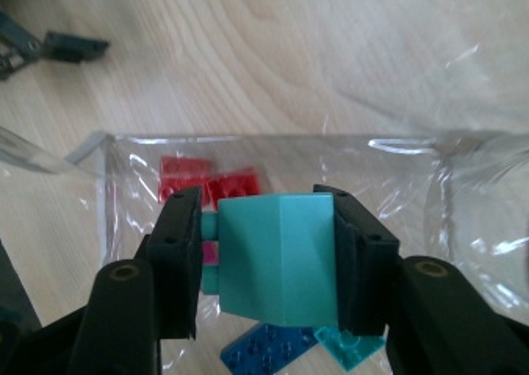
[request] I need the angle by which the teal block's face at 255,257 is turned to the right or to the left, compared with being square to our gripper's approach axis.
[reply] 39° to the left.
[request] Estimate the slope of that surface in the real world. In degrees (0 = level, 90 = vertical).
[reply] 30°.
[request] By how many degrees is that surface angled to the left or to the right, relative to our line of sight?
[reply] 33° to the left.
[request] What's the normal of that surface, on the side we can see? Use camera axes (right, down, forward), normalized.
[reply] [-0.52, -0.05, -0.85]
